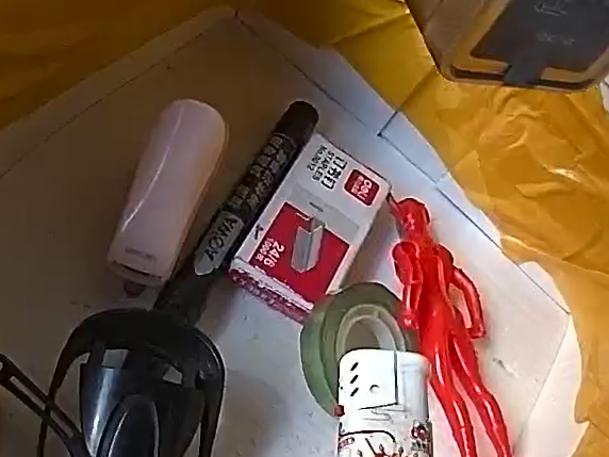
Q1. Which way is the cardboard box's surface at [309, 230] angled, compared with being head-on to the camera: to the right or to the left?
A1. Right.

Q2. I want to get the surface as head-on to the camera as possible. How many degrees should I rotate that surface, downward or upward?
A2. Turn it down by 29°.

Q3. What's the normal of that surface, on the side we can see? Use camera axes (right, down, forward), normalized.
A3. x=0.38, y=-0.45, z=-0.81

